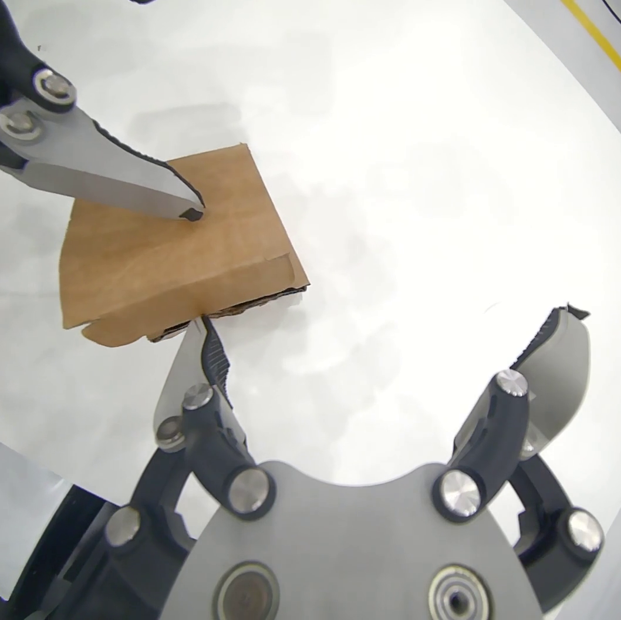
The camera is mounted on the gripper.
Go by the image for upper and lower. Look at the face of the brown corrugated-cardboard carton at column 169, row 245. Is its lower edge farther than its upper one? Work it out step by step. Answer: Normal (right, down, forward): x=-0.11, y=-0.39, z=-0.91
Result: no
